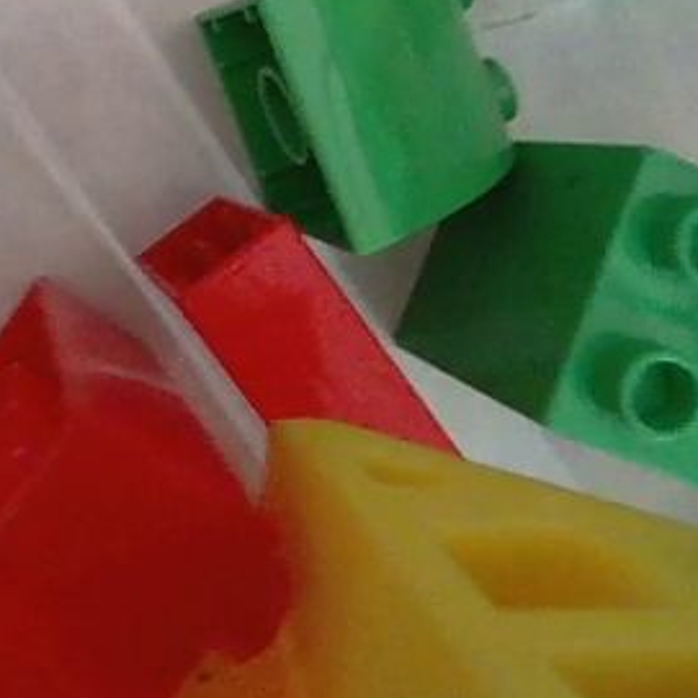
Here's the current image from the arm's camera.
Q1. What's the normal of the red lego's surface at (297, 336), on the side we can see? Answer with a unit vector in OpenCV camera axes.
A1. (0.33, 0.29, -0.90)

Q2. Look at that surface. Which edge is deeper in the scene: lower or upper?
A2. the lower edge

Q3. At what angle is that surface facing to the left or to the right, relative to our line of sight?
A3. 17° to the right

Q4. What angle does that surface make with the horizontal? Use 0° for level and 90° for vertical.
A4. 5°

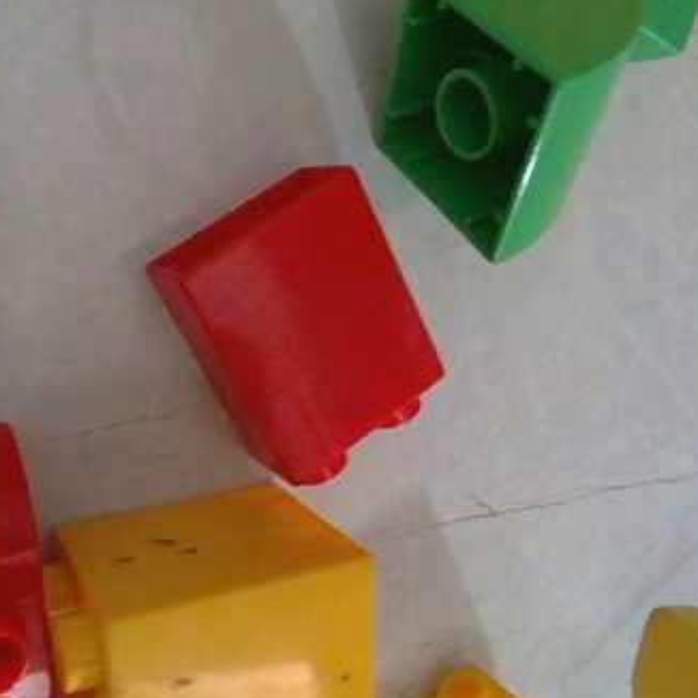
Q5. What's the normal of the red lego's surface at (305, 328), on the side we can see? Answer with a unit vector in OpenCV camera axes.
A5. (0.49, 0.18, -0.85)

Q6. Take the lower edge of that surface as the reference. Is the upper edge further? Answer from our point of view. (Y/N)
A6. N

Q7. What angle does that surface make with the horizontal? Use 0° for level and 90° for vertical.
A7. 1°

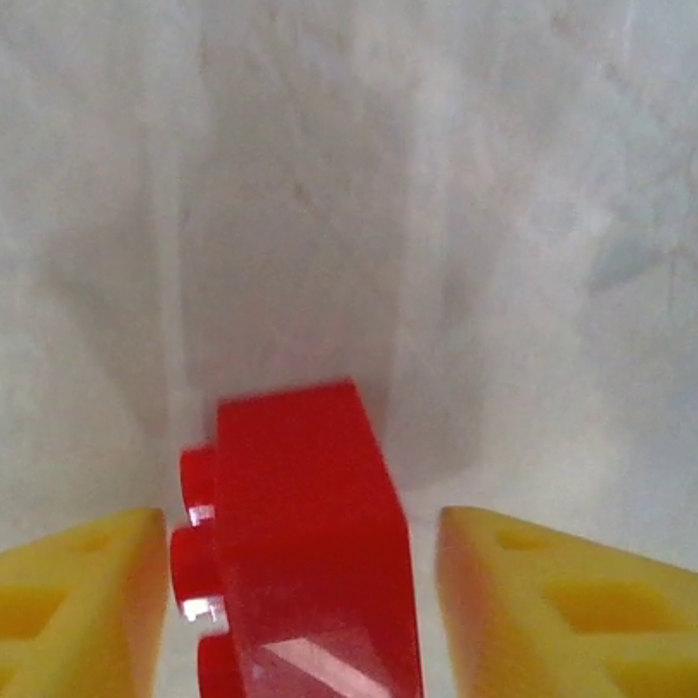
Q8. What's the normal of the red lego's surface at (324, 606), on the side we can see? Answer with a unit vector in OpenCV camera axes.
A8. (0.14, 0.37, -0.92)

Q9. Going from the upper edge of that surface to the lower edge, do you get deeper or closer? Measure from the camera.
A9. deeper

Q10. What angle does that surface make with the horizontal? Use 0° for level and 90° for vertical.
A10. 2°

